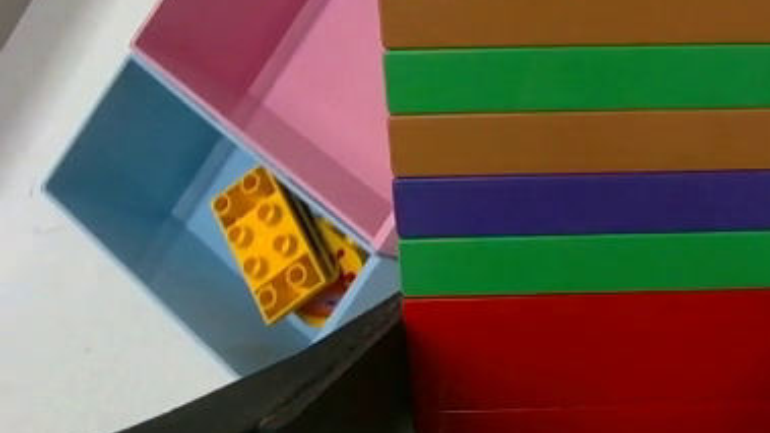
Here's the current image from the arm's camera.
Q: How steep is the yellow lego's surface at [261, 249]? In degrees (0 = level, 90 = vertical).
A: 2 degrees
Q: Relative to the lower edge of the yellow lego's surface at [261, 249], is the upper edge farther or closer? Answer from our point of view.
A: farther
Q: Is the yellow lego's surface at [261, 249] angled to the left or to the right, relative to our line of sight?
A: left
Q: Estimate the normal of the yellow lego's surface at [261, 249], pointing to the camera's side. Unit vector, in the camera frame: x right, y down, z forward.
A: (-0.52, -0.17, -0.84)
